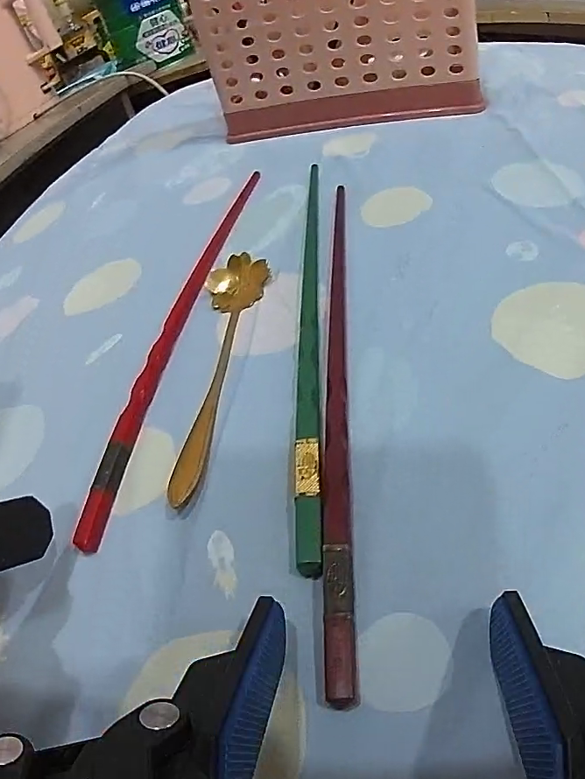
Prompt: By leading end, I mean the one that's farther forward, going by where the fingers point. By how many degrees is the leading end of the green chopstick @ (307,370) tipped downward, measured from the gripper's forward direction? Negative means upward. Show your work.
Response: Ends: upper (315,164); lower (308,579)
Axis, lower to upper (right, down, forward): [0.02, -0.71, 0.70]
Fingers: [0.17, -0.10, 0.98]
Result: -40

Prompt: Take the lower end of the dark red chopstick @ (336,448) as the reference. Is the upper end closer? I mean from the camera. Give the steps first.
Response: Ends: upper (340,187); lower (340,710)
Axis, lower to upper (right, down, forward): [0.06, -0.72, 0.70]
Result: no

